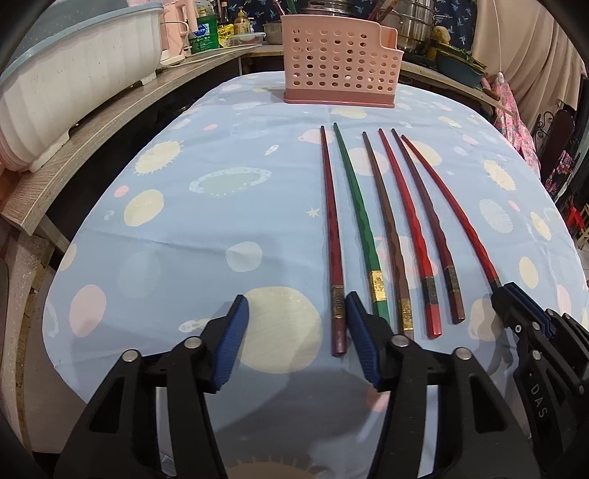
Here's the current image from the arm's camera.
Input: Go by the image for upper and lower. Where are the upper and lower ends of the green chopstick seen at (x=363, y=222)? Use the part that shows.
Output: (x=334, y=123) and (x=383, y=324)
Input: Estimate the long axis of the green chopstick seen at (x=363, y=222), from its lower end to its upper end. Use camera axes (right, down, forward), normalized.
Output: (0.00, -0.81, 0.59)
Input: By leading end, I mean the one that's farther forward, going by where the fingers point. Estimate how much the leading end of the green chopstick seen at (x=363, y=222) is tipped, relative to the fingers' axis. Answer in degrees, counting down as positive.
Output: -38
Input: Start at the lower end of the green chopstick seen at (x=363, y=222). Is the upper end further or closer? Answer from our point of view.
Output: Further
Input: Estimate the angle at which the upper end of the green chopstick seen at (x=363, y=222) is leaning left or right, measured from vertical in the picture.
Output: Left by 14°
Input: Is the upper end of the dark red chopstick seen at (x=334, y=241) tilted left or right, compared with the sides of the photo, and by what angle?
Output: Left by 4°
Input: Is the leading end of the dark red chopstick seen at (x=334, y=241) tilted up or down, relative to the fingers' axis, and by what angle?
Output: Up by 39°
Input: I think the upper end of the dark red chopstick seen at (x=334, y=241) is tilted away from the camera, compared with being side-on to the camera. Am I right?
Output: Yes
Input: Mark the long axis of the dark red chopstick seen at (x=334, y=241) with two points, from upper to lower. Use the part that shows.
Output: (x=321, y=126) and (x=339, y=357)
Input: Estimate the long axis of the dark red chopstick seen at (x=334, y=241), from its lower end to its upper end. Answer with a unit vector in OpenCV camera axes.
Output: (0.04, -0.81, 0.58)
